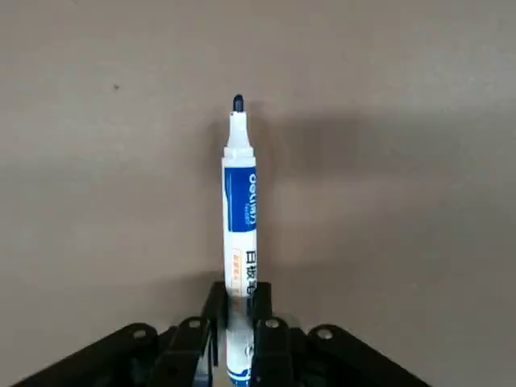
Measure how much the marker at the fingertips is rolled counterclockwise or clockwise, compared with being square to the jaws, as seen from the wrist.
CW by 1°

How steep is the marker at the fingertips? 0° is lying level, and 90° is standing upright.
2°

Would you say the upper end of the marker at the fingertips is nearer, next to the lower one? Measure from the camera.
yes

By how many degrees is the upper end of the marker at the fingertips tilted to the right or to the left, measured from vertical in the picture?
0°

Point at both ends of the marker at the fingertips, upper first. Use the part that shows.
(238, 94) and (240, 386)

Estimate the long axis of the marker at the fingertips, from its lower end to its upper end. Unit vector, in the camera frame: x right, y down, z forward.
x=0.00, y=-0.99, z=-0.13

